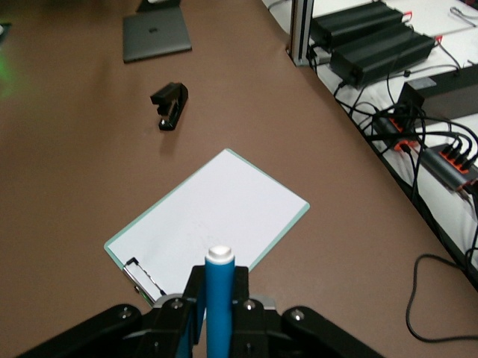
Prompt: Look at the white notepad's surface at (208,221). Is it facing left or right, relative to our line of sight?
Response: Left

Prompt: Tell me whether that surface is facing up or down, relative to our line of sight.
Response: Up

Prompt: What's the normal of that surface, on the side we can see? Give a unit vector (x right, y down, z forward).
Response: (-0.07, -0.61, -0.79)

